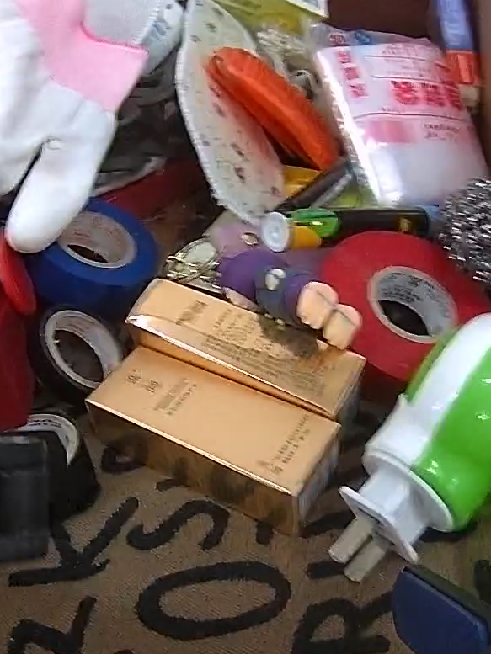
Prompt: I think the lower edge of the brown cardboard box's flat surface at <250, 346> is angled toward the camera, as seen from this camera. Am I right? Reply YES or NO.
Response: YES

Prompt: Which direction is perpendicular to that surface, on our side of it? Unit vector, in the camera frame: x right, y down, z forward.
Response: (-0.08, -0.61, -0.79)

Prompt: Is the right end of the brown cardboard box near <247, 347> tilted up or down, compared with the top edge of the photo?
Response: Down

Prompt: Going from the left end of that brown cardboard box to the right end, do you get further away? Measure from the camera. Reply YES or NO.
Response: NO

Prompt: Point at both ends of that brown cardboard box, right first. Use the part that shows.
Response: <359, 397> and <134, 300>

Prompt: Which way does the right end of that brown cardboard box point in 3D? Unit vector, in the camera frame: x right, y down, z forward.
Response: (0.86, 0.35, -0.38)

